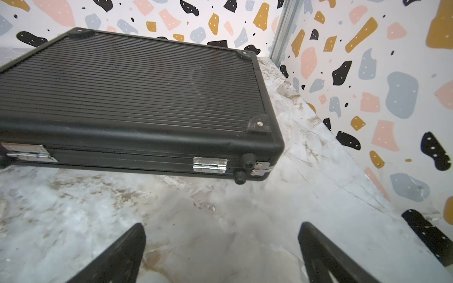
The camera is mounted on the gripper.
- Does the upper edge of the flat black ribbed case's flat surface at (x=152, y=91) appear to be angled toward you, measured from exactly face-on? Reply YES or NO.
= NO
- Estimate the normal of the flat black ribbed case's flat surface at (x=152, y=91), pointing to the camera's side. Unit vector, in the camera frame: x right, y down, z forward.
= x=0.14, y=-0.65, z=-0.75
